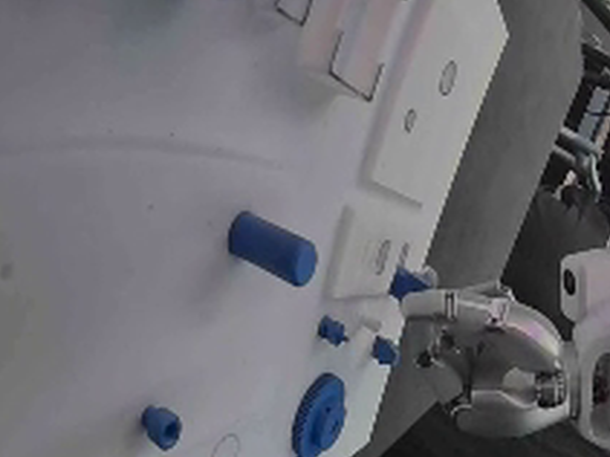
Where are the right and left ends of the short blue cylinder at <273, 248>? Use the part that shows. <314, 270> and <230, 228>
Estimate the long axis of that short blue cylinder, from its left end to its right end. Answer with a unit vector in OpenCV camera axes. (0.77, 0.31, -0.55)
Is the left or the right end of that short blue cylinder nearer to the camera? Right
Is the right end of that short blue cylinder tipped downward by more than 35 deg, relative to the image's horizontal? No
